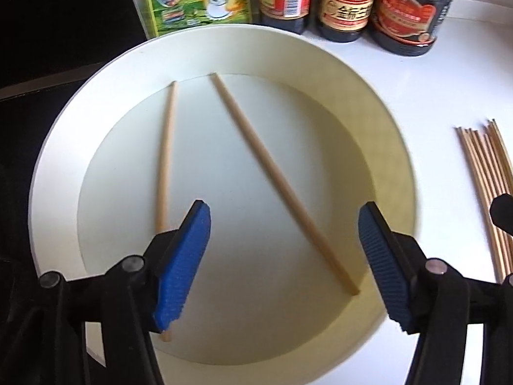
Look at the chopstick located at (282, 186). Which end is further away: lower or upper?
Upper.

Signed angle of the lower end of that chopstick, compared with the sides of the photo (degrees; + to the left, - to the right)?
-33

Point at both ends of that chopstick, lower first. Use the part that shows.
(355, 295) and (212, 73)

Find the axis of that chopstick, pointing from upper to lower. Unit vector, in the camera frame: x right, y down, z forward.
(0.49, 0.82, -0.30)

